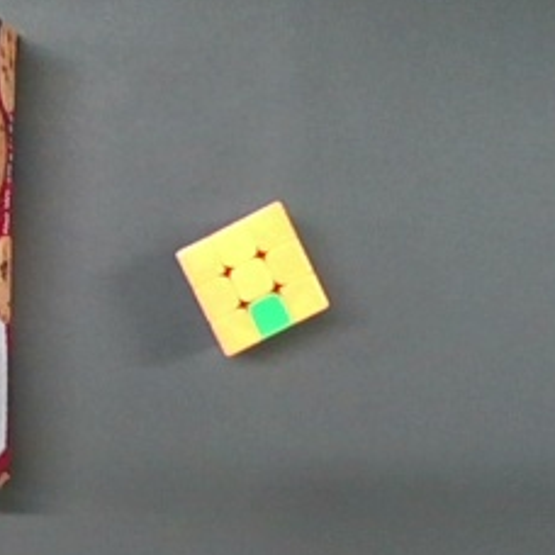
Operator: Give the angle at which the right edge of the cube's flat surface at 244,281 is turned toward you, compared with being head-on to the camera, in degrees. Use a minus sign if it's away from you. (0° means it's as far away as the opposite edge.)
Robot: 2
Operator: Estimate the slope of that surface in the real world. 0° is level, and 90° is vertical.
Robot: 7 degrees
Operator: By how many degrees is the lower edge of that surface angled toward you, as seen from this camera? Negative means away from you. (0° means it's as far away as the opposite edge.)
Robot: -2
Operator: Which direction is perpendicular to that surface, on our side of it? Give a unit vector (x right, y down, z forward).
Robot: (-0.01, 0.03, -1.00)
